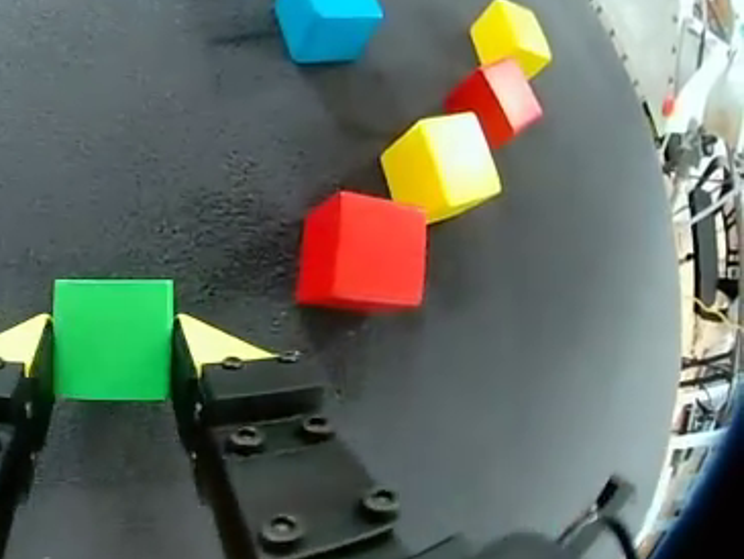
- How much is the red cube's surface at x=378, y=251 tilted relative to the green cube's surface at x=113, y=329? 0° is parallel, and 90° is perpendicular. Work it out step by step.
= Normal (right, down, forward): x=0.48, y=-0.12, z=-0.87
Other normal: x=0.51, y=-0.27, z=-0.82
Result: 9°.
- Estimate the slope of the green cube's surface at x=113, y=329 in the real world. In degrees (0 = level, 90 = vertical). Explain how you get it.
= Normal (right, down, forward): x=0.51, y=-0.27, z=-0.82
Up: x=0.50, y=-0.10, z=-0.86
Result: 10°.
